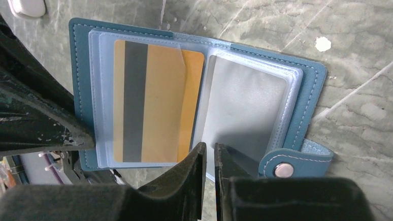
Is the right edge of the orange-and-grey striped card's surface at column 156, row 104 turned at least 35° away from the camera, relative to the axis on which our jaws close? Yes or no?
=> No
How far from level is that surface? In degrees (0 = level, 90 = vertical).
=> 53°
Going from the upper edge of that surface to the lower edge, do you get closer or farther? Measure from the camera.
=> Farther
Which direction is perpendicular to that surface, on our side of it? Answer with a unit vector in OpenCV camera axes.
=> x=0.19, y=0.40, z=-0.90
